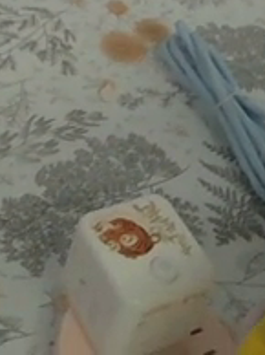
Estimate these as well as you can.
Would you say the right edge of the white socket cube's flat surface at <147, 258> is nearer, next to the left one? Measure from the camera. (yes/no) No
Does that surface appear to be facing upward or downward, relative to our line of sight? Up
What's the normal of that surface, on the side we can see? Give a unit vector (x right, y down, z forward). [0.27, -0.62, -0.74]
